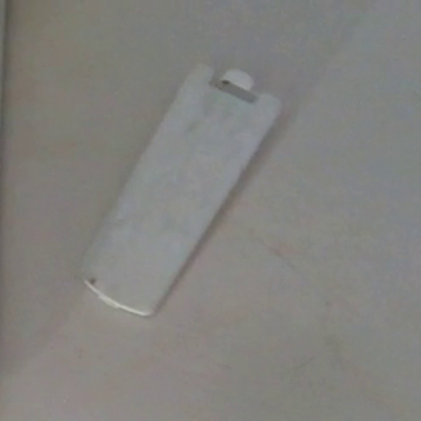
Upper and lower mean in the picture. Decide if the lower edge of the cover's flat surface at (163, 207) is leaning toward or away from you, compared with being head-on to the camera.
toward
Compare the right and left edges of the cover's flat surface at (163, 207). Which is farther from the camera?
left
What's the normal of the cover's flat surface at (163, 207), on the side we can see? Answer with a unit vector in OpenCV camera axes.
[-0.13, -0.24, -0.96]
